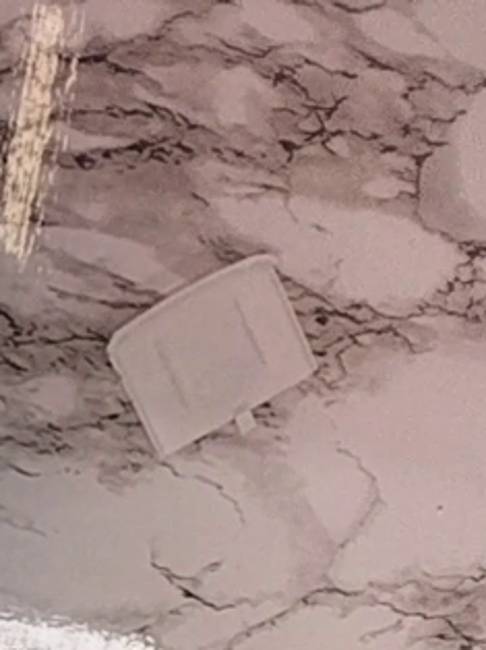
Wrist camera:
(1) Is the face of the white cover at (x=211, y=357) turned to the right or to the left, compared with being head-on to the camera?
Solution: to the right
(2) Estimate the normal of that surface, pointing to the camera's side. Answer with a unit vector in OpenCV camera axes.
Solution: [0.35, 0.05, -0.94]
